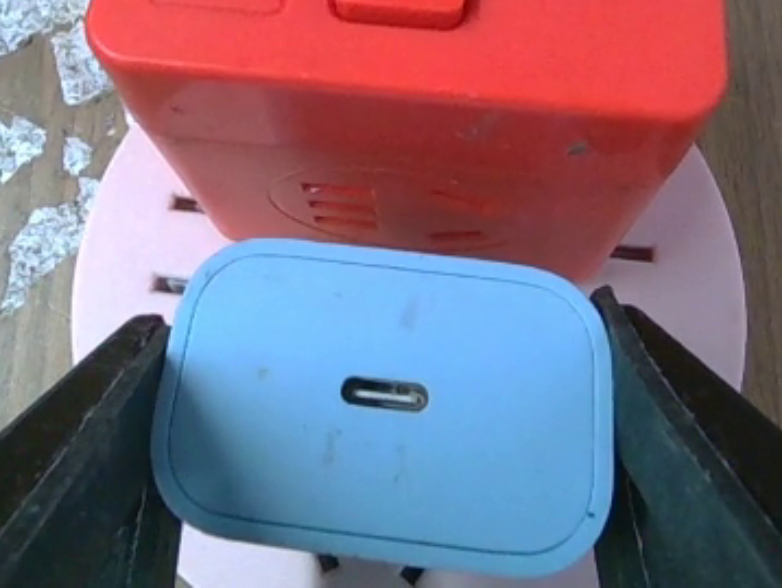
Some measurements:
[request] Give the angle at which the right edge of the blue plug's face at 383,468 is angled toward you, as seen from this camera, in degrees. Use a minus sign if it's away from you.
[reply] 1
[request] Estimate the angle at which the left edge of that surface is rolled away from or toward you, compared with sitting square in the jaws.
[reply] 1° away
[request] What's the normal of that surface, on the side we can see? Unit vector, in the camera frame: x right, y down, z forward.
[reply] x=-0.01, y=-0.23, z=-0.97
